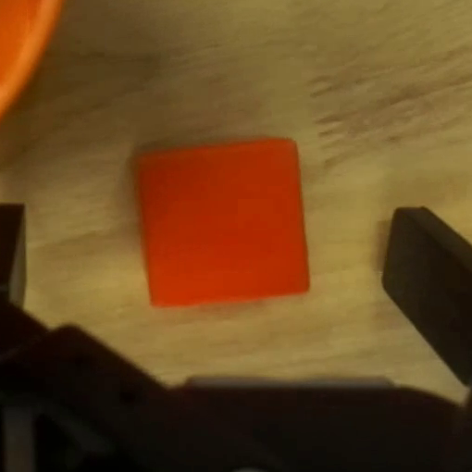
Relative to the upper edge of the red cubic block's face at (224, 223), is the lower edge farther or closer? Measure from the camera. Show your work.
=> Normal (right, down, forward): [0.08, 0.20, -0.98]
Result: farther
